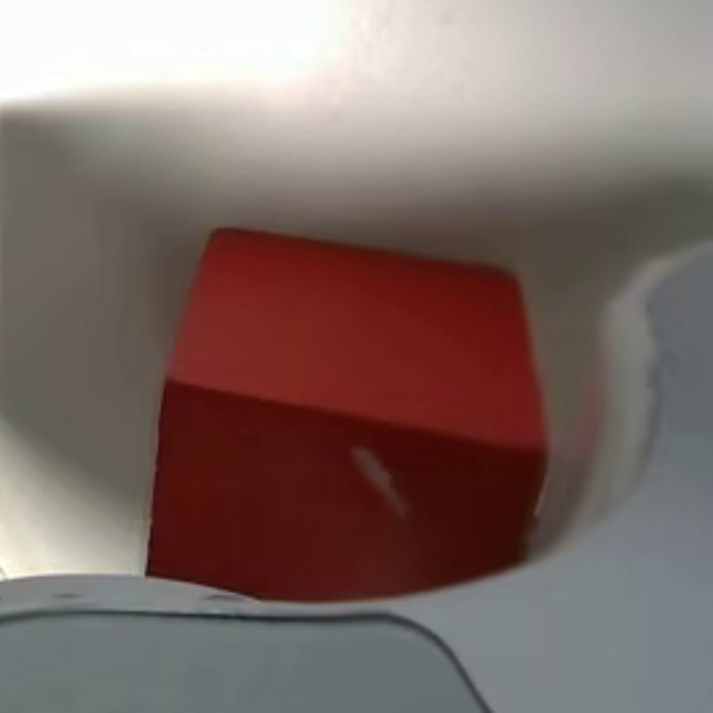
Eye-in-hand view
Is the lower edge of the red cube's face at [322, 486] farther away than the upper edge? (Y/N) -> Y
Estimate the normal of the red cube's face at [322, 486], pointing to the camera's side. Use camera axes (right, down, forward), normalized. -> [-0.03, 0.44, -0.90]
